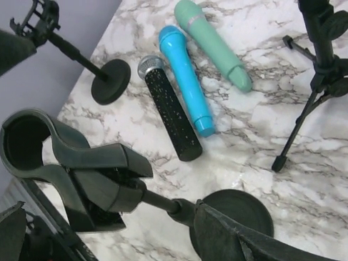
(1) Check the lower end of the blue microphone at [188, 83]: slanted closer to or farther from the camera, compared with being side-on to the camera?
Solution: Closer to the camera
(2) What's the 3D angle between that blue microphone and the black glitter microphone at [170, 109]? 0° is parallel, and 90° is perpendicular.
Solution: 6°
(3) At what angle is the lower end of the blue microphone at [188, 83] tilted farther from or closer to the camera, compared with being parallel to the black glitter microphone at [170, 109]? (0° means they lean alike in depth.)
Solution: Farther from the camera by 3°
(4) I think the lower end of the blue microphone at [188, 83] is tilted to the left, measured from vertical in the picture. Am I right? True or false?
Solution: False
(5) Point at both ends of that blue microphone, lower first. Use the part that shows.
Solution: [209, 135] and [164, 27]
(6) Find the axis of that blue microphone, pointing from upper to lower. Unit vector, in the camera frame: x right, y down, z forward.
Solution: (0.29, 0.81, -0.51)
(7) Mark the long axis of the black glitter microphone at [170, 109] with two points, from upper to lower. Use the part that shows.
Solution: [144, 57] and [194, 159]
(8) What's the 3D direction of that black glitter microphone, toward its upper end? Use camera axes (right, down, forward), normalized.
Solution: (-0.36, -0.74, 0.56)
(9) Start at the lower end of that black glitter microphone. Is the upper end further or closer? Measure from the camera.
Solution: Further
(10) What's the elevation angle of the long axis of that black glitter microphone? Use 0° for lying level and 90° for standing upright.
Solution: 2°
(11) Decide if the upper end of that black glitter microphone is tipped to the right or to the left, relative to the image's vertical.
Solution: To the left
